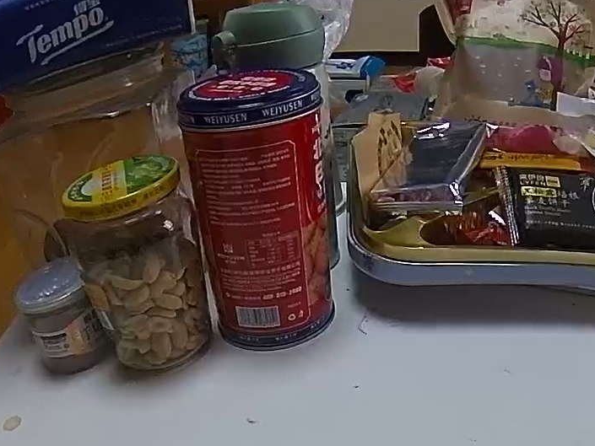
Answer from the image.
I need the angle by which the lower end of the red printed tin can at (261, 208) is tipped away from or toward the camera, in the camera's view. away by 26°
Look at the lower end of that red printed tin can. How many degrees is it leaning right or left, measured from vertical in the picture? right by 7°
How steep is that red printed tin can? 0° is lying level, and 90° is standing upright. 89°
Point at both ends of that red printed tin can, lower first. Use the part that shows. (280, 349) and (246, 69)
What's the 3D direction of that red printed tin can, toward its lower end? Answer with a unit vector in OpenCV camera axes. [0.09, 0.89, 0.44]
